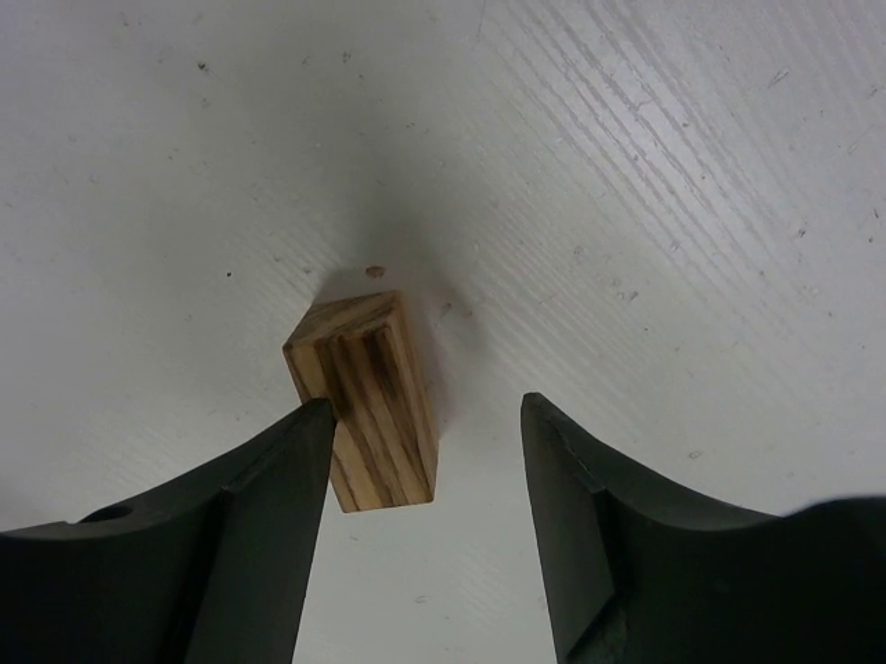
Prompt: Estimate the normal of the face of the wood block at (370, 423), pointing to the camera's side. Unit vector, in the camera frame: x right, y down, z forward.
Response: x=0.01, y=0.41, z=-0.91

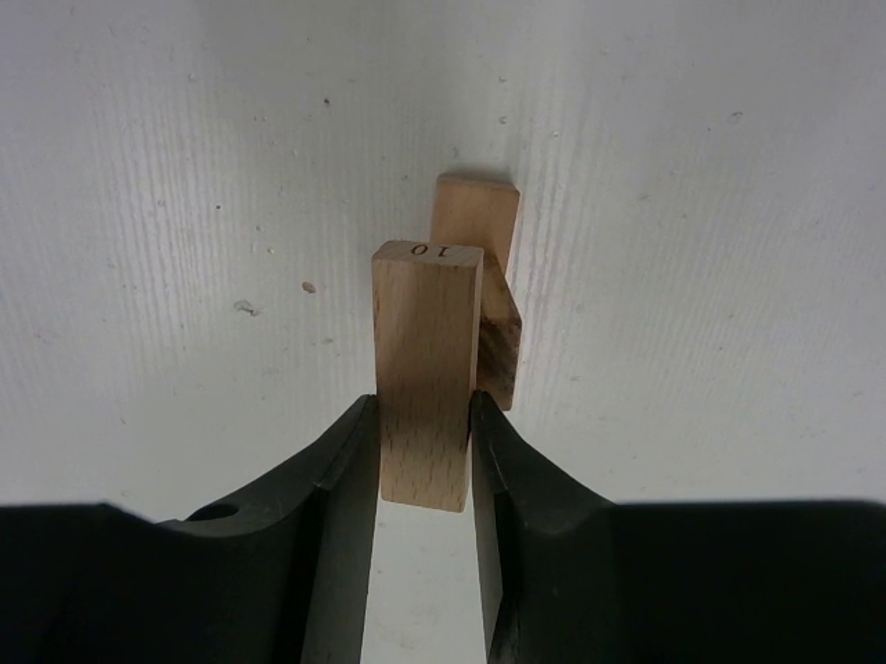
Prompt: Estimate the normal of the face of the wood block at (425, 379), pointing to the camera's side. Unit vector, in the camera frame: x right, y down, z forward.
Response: x=-0.13, y=0.41, z=-0.90

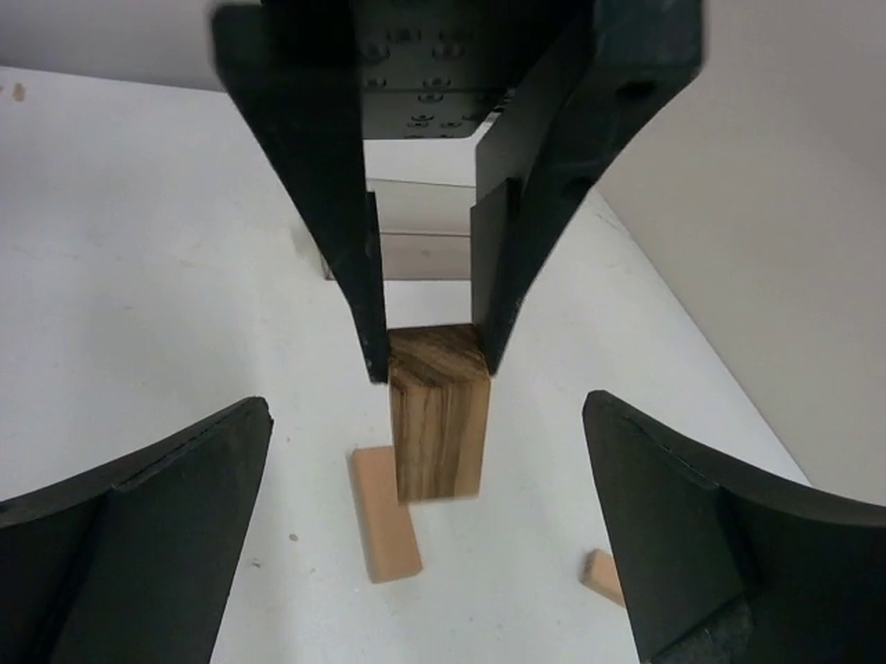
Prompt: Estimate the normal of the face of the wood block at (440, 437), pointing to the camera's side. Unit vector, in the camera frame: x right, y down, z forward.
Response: x=0.16, y=0.64, z=-0.75

